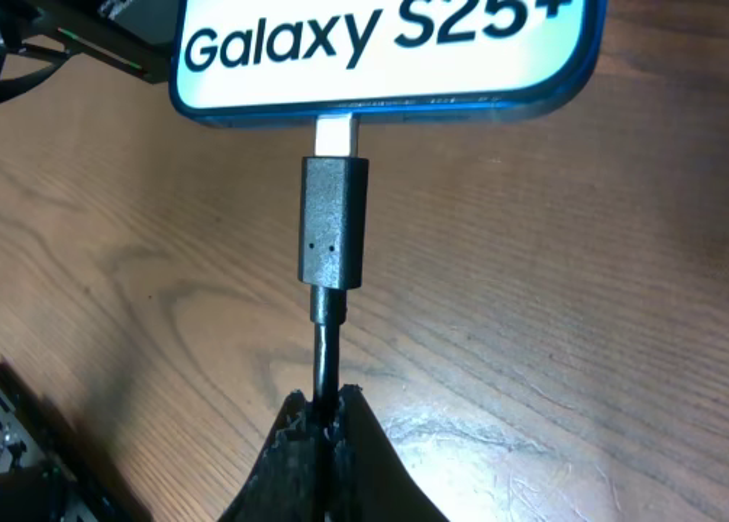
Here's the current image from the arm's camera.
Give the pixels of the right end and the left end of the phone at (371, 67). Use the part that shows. (595, 68) and (167, 67)
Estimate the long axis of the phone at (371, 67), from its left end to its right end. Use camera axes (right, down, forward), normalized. x=0.96, y=0.15, z=-0.24
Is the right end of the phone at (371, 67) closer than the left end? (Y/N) Y
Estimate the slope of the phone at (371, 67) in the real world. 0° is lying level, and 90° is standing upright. 14 degrees
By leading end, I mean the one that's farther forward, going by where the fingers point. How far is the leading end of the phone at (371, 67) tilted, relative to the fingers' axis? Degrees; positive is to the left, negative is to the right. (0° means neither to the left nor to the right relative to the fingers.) 68
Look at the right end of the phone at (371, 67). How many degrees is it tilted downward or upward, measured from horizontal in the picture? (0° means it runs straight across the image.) 0 degrees
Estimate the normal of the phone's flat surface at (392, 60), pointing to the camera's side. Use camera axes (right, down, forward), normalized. x=-0.25, y=0.01, z=-0.97
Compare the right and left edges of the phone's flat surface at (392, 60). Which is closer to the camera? right
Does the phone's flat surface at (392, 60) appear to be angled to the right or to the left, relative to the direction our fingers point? left
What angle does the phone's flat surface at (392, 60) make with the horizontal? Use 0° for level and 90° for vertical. 16 degrees
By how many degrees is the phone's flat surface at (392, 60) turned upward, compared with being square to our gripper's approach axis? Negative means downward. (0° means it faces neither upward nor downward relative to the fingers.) 24
